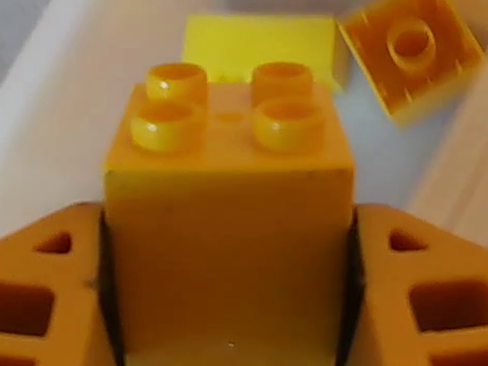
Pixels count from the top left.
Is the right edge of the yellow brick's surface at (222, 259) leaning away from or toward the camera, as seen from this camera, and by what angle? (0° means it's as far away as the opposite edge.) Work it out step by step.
Normal (right, down, forward): (0.04, 0.43, -0.90)
Result: 1 deg away.
